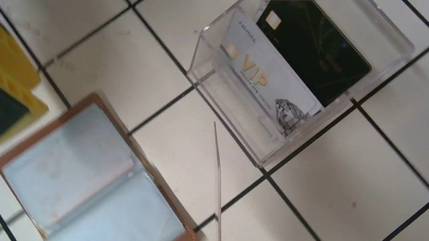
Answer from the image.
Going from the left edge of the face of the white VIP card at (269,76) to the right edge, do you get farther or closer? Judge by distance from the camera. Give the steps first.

Normal (right, down, forward): (-0.72, 0.34, -0.61)
Result: closer

